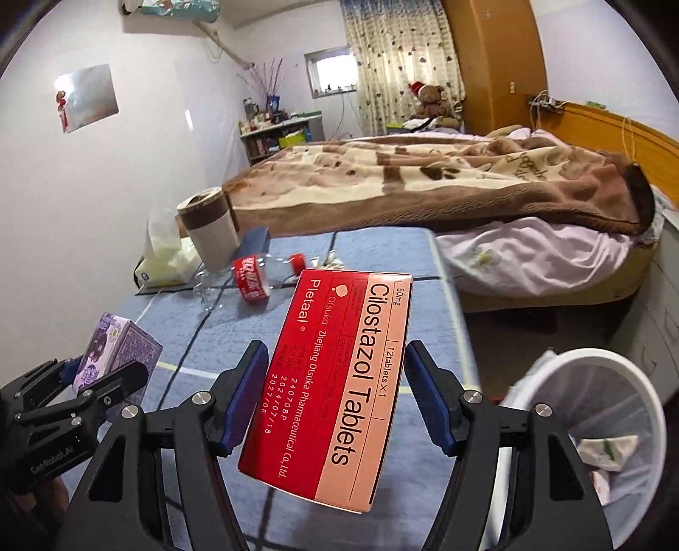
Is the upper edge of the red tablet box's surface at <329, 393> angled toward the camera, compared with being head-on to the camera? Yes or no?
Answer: No.
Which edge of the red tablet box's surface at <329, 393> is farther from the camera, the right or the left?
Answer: The left edge.
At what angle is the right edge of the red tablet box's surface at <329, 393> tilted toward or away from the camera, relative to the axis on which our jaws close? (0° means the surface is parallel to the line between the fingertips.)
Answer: 14 degrees toward the camera.
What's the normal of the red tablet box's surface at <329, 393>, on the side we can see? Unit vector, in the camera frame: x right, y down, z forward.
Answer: [-0.22, -0.58, -0.79]
